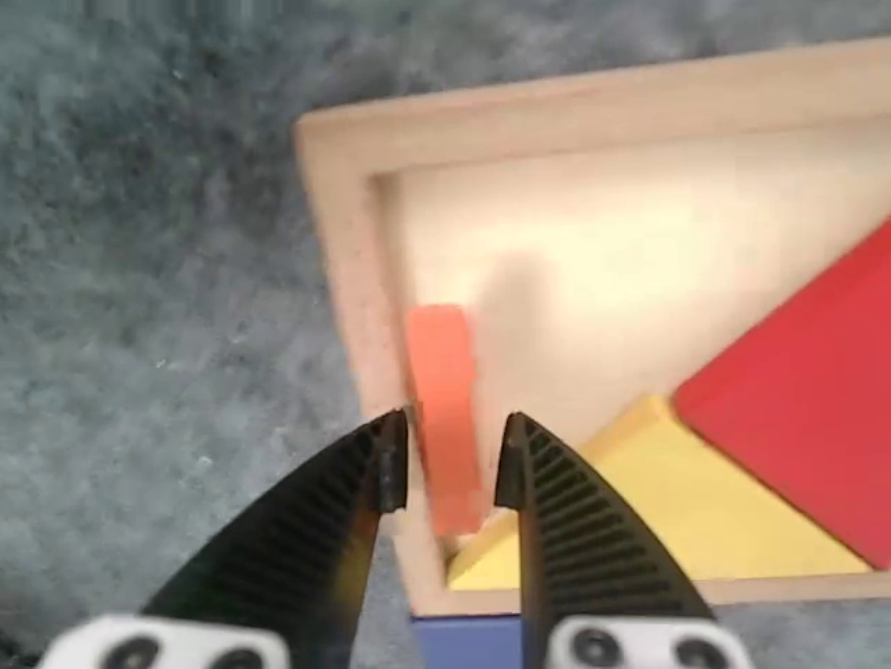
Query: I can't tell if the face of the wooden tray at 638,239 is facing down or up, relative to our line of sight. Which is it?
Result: down
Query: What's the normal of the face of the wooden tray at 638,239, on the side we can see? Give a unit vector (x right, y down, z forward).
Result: (-0.05, 0.52, -0.85)
